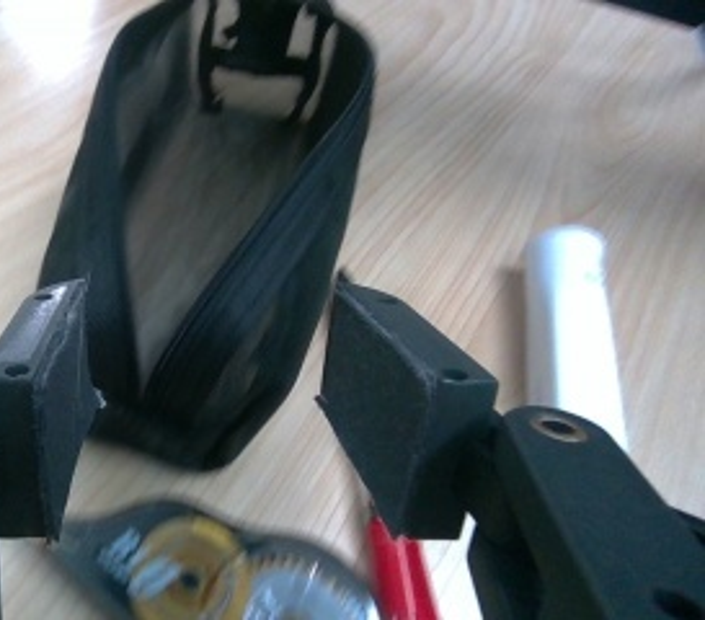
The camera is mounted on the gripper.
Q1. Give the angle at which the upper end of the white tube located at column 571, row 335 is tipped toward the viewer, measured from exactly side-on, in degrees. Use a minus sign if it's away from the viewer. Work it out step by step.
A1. Ends: upper column 558, row 228; lower column 584, row 445
Axis, lower to upper (right, down, forward): x=0.10, y=-0.79, z=0.60
Result: -36

